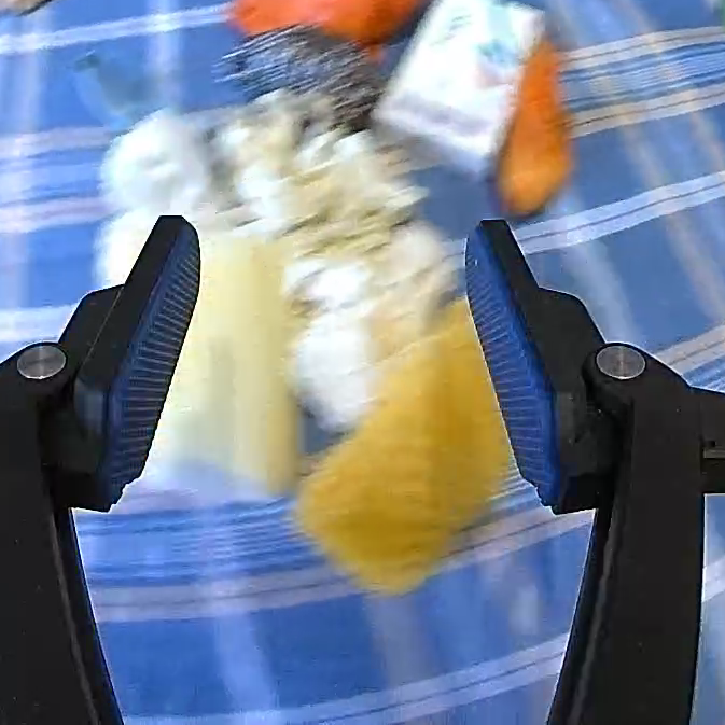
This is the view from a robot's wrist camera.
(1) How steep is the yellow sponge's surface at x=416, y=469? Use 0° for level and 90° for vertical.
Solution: 38 deg
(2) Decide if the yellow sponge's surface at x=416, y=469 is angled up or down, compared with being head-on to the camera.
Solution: down
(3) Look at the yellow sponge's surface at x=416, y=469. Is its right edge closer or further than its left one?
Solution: further
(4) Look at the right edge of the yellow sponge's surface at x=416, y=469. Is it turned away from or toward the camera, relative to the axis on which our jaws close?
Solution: away
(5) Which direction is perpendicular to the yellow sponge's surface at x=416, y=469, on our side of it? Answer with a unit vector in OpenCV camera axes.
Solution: [0.48, 0.18, -0.86]
